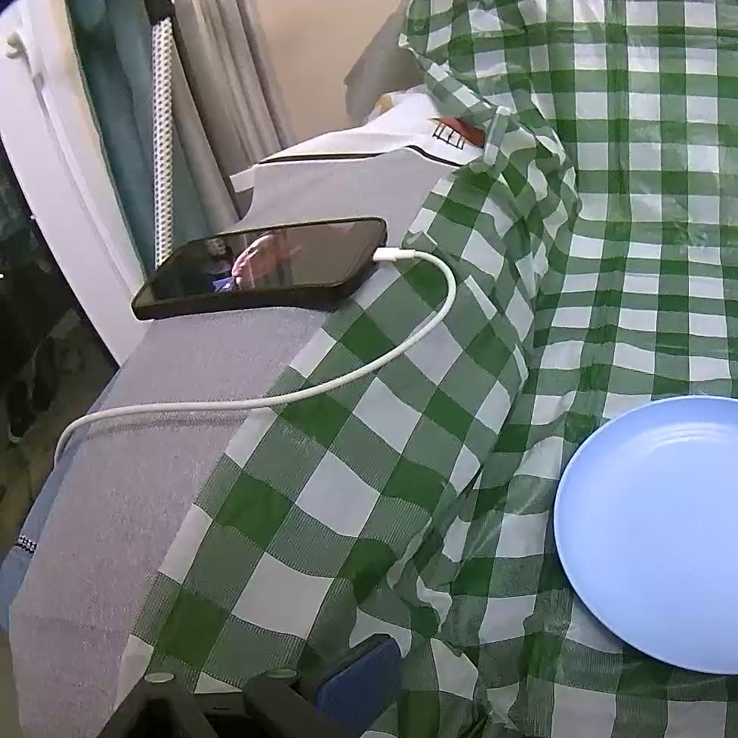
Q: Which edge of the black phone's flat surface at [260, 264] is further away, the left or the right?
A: left
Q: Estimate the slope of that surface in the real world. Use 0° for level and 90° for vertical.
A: 7°
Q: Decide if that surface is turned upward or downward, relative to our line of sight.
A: up
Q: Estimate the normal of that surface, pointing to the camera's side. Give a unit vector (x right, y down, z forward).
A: (-0.21, -0.73, -0.65)
